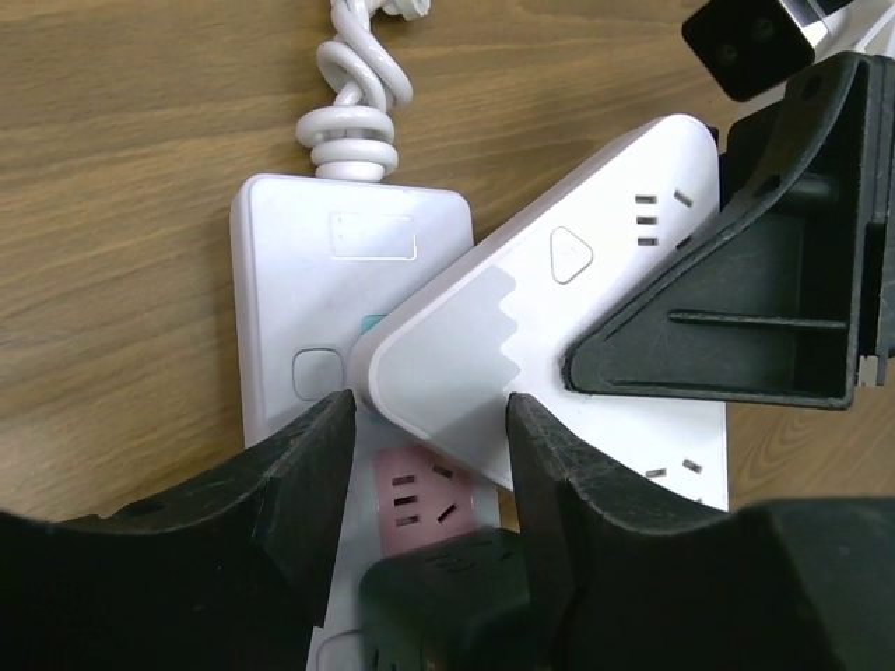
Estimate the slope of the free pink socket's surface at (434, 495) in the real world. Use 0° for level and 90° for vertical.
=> 7°.
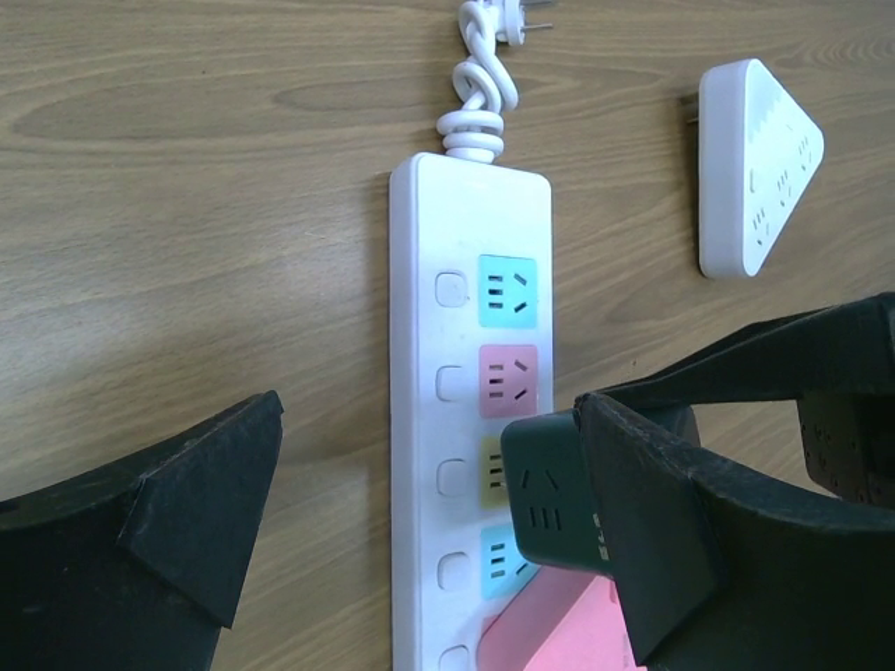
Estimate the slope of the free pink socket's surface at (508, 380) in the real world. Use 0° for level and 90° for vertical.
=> 1°.
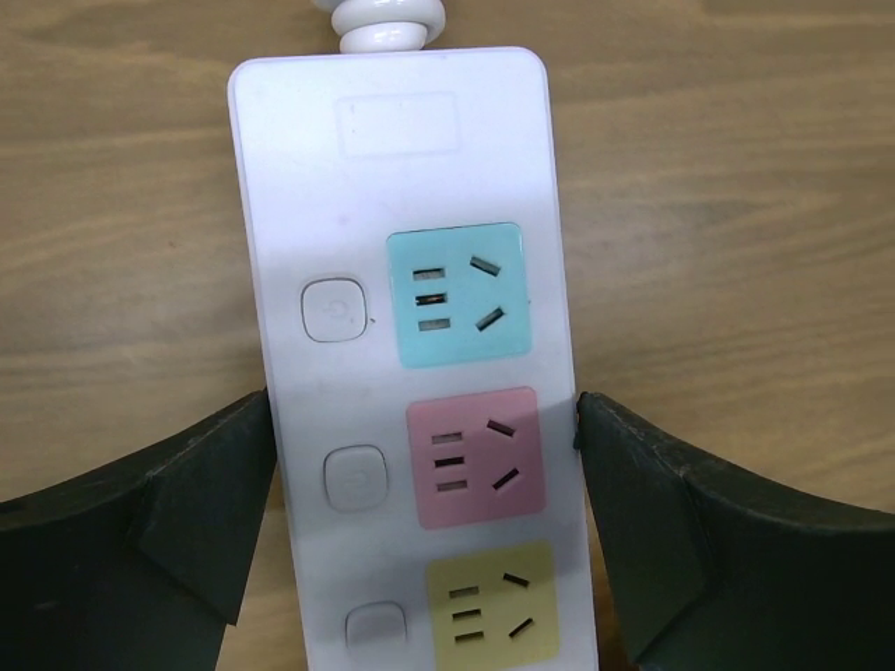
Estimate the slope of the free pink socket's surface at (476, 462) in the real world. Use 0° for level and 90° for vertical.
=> 1°.
